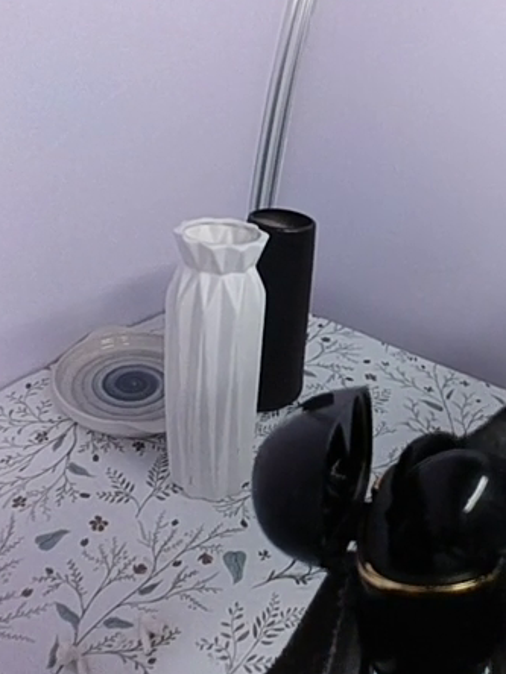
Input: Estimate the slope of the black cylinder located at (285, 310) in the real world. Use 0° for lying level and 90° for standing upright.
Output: 85 deg
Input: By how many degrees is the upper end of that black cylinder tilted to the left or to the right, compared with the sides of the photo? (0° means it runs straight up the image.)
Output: 3 deg right
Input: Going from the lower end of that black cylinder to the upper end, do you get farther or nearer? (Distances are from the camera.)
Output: nearer
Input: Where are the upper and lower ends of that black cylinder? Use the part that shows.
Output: (292, 209) and (283, 411)
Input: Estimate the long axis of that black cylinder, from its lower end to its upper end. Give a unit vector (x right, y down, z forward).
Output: [0.01, -0.88, -0.47]
